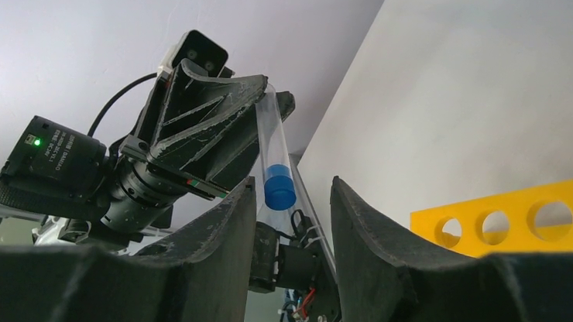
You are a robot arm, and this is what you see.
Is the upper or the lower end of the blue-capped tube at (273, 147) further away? upper
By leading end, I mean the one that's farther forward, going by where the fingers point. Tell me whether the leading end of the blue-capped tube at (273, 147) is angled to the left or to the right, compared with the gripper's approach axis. left
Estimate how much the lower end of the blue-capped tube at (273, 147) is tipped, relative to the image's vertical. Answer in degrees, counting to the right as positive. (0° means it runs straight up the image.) 8
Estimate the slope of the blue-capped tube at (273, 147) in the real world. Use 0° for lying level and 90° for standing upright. 3 degrees
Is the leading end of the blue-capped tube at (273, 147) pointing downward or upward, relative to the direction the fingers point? down
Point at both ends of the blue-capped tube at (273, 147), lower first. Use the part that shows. (282, 210) and (264, 85)
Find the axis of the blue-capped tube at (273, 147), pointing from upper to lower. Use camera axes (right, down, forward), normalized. x=0.13, y=0.68, z=-0.72
